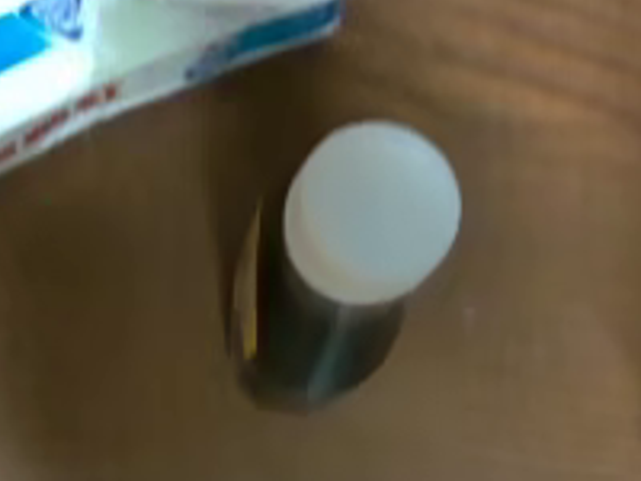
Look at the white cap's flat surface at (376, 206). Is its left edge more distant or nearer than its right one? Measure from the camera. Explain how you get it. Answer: Normal (right, down, forward): [0.16, -0.26, -0.95]
Result: Nearer.
